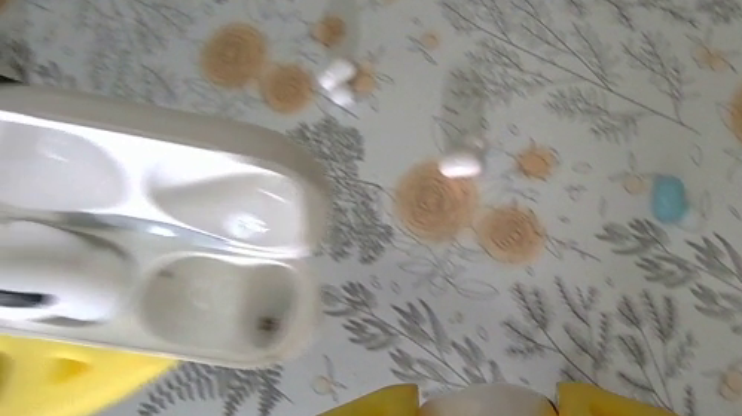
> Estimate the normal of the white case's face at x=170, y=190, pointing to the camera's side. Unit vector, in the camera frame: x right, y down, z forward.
[-0.14, 0.57, -0.81]
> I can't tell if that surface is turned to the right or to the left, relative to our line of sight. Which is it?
Left.
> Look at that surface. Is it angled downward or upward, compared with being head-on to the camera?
Down.
